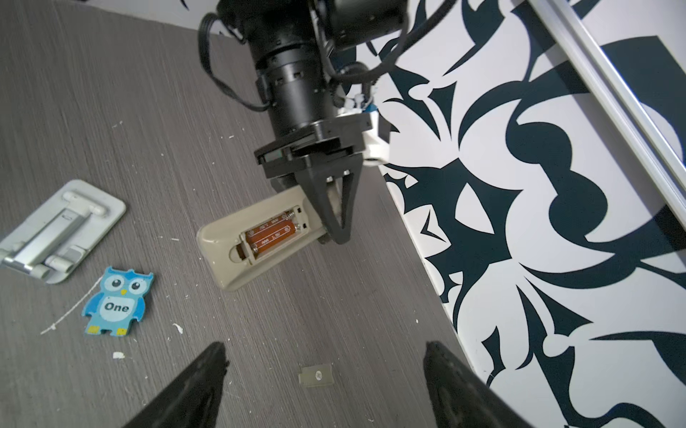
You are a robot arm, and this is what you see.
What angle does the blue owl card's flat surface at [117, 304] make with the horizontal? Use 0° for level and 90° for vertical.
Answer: 1°
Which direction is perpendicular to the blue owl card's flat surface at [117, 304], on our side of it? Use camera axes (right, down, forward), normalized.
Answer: (0.56, -0.39, -0.74)
